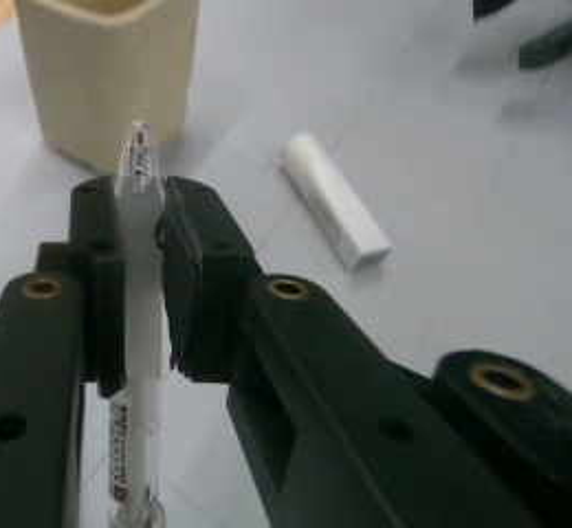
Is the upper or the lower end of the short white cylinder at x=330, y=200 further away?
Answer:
Upper
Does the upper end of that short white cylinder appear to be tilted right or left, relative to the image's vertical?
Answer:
Left
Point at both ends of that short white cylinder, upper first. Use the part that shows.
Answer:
x=289, y=138 and x=372, y=265
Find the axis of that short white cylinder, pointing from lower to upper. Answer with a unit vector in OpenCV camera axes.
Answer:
x=-0.41, y=-0.81, z=0.41
